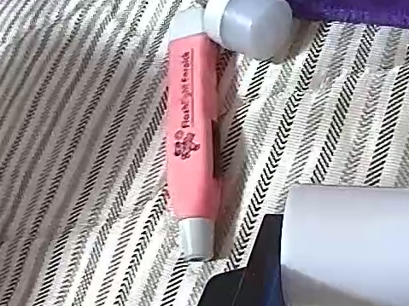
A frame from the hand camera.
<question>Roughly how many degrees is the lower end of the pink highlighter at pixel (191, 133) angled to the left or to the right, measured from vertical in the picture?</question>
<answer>right by 2°</answer>
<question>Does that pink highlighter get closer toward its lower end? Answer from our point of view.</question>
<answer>yes</answer>
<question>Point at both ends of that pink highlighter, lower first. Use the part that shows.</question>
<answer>(198, 260) and (191, 7)</answer>
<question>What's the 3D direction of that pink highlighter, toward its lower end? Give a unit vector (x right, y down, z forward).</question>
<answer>(0.04, 0.93, -0.38)</answer>
